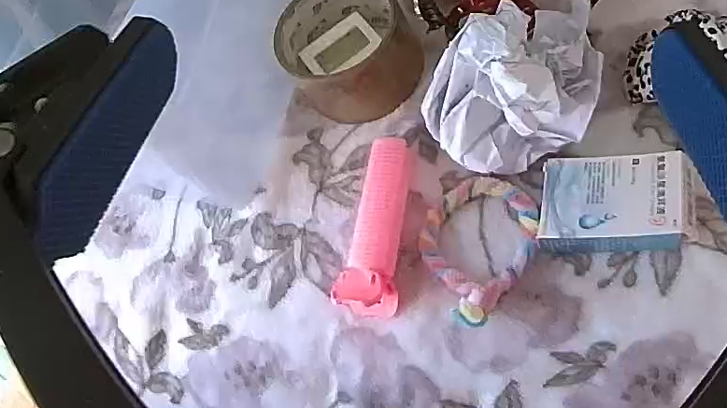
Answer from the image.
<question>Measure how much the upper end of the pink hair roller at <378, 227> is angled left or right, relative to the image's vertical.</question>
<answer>Right by 11 degrees.</answer>
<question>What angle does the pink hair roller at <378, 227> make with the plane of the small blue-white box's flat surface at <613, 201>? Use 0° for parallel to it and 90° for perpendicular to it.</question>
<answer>4 degrees.</answer>
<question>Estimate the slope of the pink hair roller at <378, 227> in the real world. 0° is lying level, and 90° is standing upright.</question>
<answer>1 degree.</answer>
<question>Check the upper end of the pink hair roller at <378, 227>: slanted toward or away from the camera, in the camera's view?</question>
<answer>Away.</answer>
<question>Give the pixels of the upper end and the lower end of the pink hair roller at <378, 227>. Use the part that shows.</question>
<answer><396, 137> and <360, 316></answer>
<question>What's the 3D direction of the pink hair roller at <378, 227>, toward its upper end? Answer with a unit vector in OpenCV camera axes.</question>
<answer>x=0.19, y=-0.94, z=0.27</answer>
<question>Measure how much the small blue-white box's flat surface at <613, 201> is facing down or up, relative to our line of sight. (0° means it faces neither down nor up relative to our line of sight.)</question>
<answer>Up by 21 degrees.</answer>
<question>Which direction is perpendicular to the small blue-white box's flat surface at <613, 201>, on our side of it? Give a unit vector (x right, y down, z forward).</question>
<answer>x=-0.34, y=-0.39, z=-0.86</answer>
